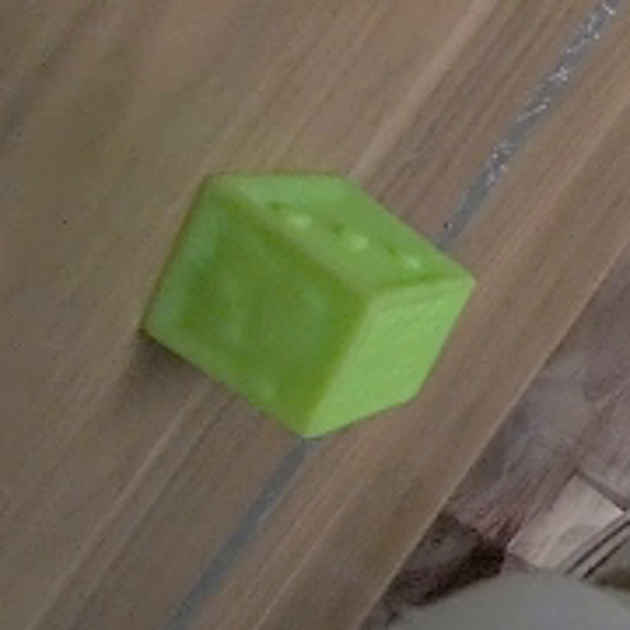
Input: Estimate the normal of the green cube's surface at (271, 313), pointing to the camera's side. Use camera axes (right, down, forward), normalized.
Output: [-0.58, 0.13, -0.80]
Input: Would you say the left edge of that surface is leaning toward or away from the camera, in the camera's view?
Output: away from the camera
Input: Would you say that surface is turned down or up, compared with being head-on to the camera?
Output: down
